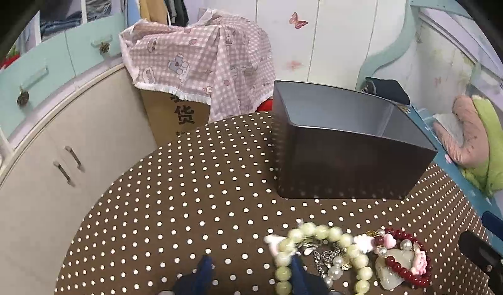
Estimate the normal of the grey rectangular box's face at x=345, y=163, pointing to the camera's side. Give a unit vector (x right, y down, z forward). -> [0.00, 0.61, -0.80]
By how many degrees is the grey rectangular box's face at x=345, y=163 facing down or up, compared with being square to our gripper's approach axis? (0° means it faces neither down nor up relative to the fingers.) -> Down by 41 degrees
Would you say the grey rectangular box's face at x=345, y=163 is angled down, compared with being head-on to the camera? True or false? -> True
